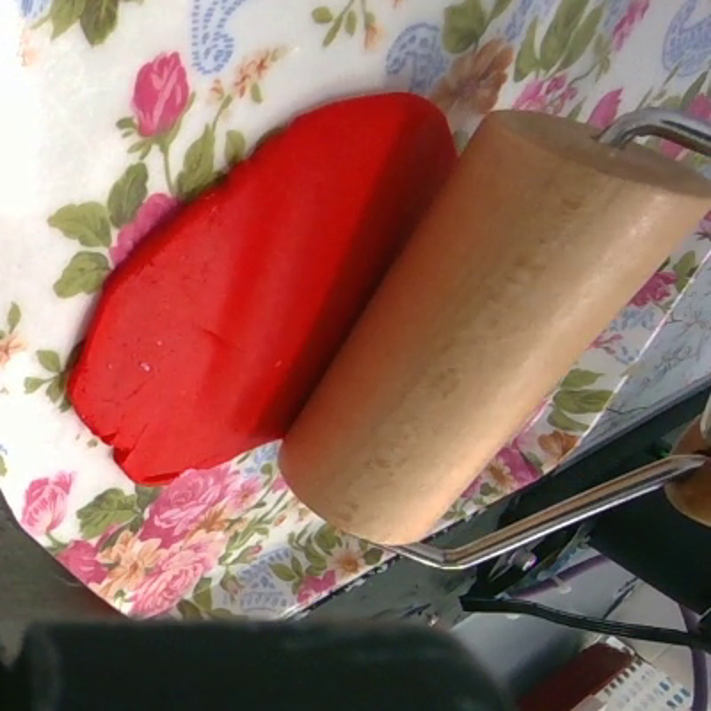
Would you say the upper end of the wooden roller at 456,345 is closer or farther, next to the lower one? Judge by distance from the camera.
closer

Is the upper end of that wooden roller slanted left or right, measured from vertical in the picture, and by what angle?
36 degrees right

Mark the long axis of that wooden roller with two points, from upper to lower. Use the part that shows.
611,134 and 329,521

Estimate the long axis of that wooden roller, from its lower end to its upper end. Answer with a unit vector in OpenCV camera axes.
[0.44, -0.79, -0.42]

